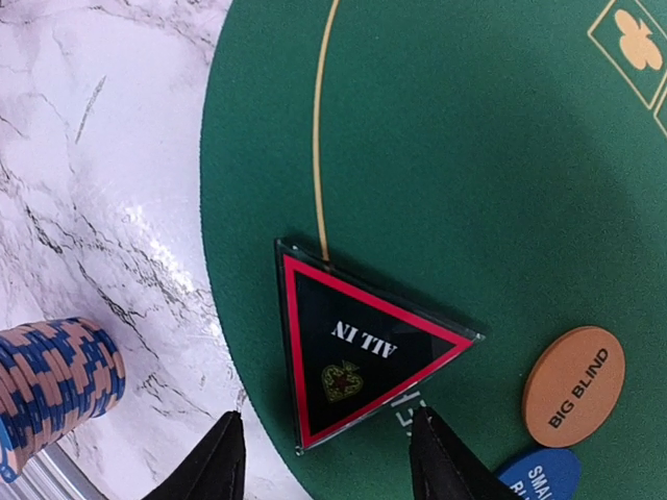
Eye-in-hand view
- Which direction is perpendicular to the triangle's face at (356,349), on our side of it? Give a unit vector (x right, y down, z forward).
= [-0.04, 0.08, -1.00]
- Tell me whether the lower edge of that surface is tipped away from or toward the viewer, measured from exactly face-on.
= away from the viewer
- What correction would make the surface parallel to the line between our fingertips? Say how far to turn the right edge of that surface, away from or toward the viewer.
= turn it away from the viewer by 4°
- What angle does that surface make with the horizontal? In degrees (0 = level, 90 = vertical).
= 3°
